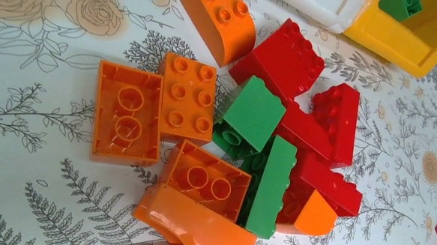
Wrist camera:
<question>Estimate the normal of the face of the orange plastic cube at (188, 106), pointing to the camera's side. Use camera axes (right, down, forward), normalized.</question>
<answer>[0.45, -0.28, -0.85]</answer>
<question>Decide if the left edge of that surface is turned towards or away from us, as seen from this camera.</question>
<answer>towards us</answer>
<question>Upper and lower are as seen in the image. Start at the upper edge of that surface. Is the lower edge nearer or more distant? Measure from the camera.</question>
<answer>nearer</answer>
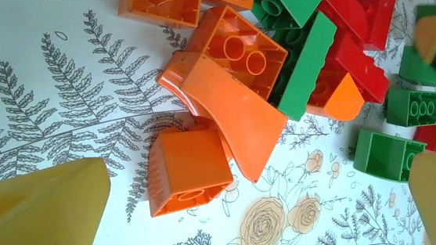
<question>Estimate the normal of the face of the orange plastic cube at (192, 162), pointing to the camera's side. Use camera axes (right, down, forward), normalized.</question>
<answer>[0.40, -0.46, -0.79]</answer>
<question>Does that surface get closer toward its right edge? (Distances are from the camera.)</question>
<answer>no</answer>
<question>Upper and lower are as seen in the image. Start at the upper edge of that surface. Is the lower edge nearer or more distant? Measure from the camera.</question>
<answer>nearer</answer>
